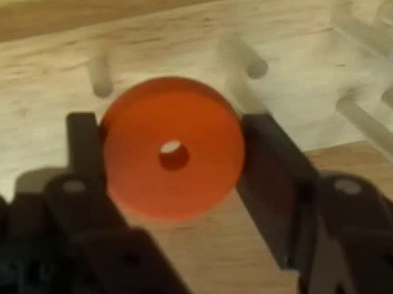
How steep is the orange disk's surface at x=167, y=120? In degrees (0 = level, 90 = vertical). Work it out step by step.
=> Normal (right, down, forward): (0.19, 0.24, -0.95)
Up: (0.23, 0.41, -0.88)
Result: 11 deg.
